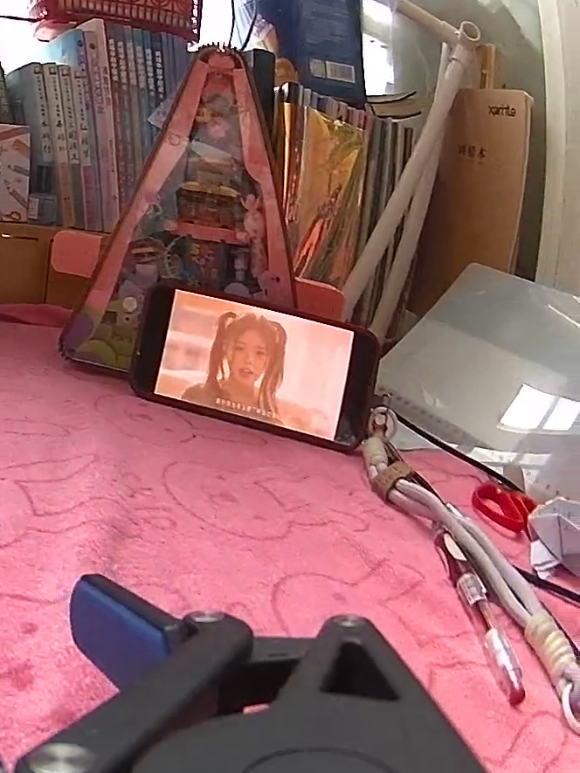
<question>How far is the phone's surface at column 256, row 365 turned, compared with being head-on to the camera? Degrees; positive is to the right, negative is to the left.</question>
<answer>2</answer>
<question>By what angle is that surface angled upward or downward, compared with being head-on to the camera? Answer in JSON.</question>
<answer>{"direction": "up", "degrees": 9}</answer>
